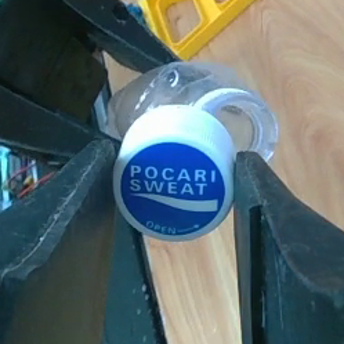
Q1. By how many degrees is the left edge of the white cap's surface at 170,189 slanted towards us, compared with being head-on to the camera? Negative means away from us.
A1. -5

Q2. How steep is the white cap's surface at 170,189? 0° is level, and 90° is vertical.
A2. 50 deg

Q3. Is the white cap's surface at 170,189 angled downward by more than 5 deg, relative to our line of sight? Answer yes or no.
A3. Yes

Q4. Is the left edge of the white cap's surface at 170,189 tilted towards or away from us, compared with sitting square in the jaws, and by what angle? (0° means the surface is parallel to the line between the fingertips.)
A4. 1 deg away

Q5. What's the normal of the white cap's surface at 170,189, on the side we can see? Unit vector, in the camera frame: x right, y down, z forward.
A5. (-0.08, 0.36, -0.93)

